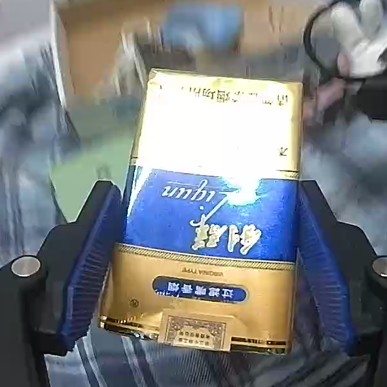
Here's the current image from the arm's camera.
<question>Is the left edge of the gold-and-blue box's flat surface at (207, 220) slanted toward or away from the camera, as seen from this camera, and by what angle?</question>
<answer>away from the camera by 4 degrees</answer>
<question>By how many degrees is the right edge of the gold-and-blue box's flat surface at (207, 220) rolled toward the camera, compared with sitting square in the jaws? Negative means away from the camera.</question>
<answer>5</answer>
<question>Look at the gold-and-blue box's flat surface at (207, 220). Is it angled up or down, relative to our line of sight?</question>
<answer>up</answer>
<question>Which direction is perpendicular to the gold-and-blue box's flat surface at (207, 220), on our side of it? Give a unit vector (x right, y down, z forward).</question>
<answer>(-0.10, -0.23, -0.97)</answer>
